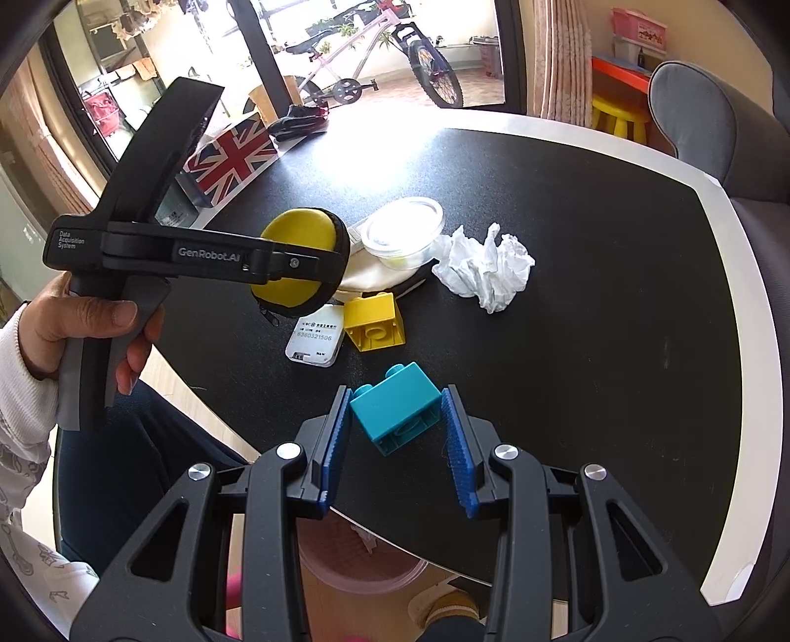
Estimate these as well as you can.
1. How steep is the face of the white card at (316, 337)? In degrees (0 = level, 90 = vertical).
0°
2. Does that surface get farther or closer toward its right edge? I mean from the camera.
closer
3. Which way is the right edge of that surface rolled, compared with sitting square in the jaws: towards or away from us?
towards us
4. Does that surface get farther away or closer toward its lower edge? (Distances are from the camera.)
closer
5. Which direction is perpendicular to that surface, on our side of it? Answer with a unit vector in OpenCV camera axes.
[-0.22, -0.54, -0.81]
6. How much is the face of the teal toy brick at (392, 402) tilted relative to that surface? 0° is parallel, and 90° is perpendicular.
7°
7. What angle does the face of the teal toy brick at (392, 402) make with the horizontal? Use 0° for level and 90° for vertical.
7°
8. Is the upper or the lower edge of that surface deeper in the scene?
the upper edge
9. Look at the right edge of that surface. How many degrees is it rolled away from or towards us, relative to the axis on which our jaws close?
7° towards us
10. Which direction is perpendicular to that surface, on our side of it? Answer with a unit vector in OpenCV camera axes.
[-0.12, -0.50, -0.86]
